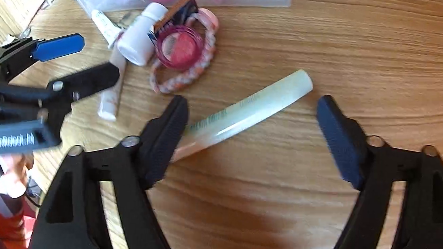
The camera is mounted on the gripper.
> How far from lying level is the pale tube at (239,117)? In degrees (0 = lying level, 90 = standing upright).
4 deg
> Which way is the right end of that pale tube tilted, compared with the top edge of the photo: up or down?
up
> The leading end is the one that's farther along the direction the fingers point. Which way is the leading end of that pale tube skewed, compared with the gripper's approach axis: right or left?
right
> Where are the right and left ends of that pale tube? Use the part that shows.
(309,76) and (166,152)
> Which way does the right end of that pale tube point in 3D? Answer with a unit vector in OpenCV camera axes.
x=0.87, y=-0.46, z=-0.15
